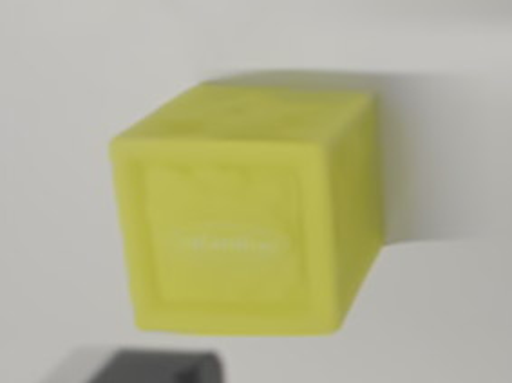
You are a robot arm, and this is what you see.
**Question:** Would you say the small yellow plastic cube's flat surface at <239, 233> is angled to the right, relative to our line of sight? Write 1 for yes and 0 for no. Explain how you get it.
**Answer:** Normal (right, down, forward): (-0.37, 0.27, -0.89)
Result: 0

